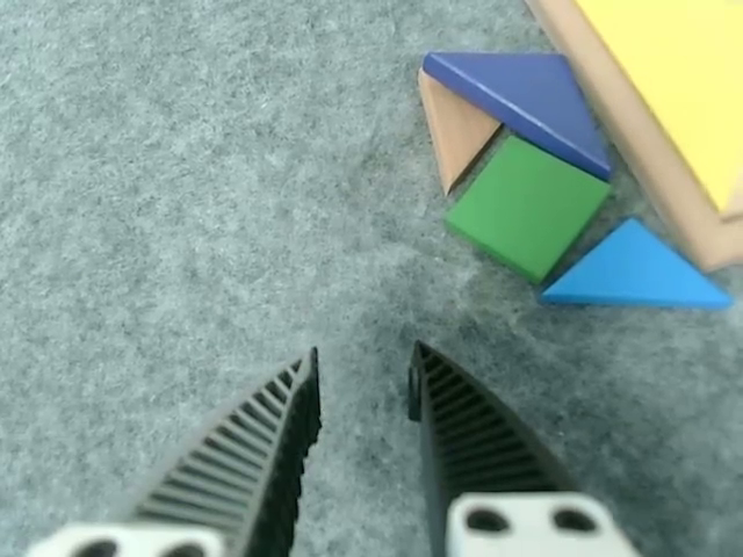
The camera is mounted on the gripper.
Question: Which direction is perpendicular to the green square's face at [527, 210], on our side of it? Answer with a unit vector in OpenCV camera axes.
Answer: (-0.17, -0.25, -0.95)

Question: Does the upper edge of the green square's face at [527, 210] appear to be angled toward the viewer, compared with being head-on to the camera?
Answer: No

